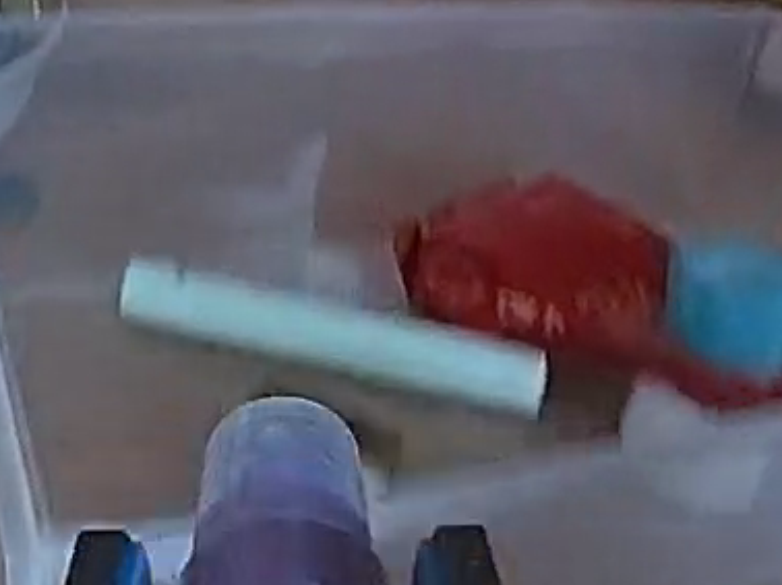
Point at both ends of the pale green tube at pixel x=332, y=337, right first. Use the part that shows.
x=546, y=386 and x=119, y=286
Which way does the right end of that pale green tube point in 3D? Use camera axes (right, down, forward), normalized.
x=0.97, y=0.23, z=0.00
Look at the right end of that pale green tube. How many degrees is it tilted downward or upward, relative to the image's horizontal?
13° down
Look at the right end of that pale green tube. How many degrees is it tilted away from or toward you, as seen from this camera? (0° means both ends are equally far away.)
2° toward
